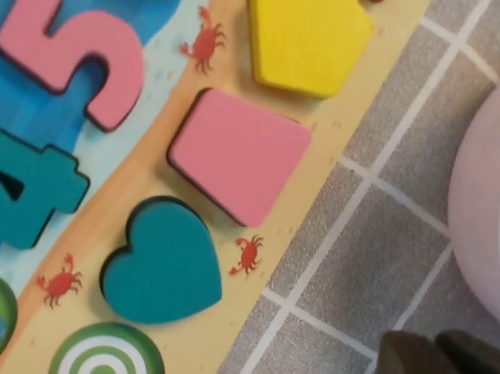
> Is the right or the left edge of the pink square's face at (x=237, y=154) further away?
right
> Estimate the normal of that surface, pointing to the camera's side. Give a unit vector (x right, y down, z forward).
x=0.21, y=0.06, z=-0.98
